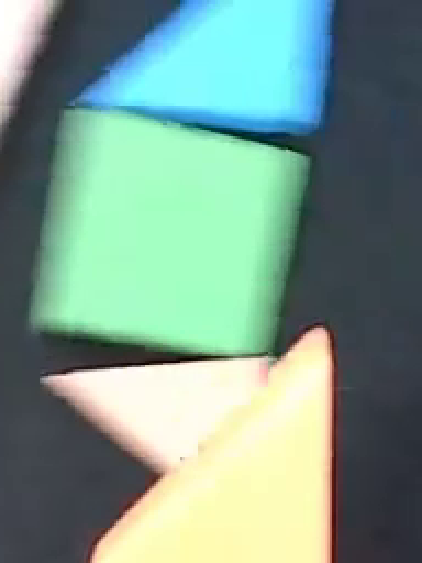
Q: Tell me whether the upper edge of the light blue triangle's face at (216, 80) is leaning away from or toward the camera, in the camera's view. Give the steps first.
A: Normal (right, down, forward): [0.12, -0.15, -0.98]
Result: Away.
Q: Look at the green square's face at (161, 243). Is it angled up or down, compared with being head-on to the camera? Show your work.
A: Normal (right, down, forward): [0.08, -0.16, -0.98]
Result: Up.
